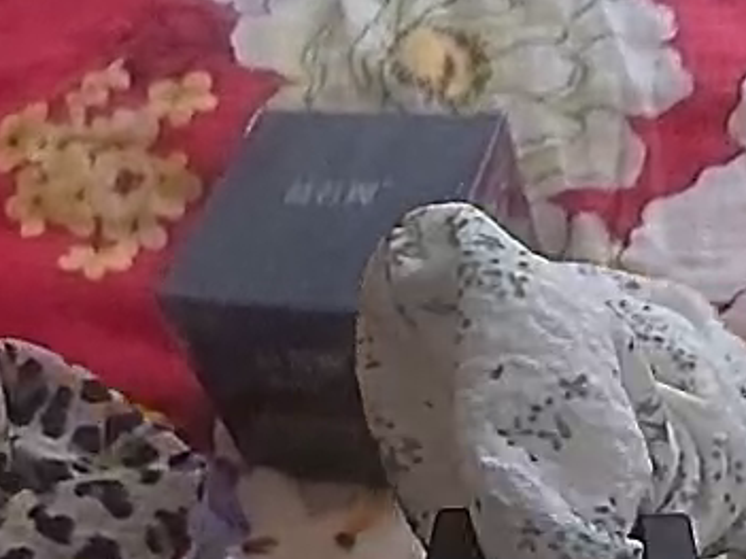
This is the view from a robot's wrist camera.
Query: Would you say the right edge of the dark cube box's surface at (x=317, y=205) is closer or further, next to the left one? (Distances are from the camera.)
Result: closer
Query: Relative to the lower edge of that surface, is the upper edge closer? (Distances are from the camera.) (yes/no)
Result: no
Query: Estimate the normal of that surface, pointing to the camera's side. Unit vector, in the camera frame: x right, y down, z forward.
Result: x=-0.27, y=-0.67, z=-0.69
